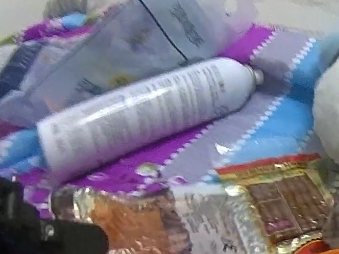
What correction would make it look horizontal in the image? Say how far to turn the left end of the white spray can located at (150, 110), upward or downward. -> Turn it up by 22°
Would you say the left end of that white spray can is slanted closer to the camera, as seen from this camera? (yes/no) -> Yes
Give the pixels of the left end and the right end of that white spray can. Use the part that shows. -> (45, 159) and (261, 72)
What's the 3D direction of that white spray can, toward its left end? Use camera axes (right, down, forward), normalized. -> (-0.90, 0.33, -0.29)
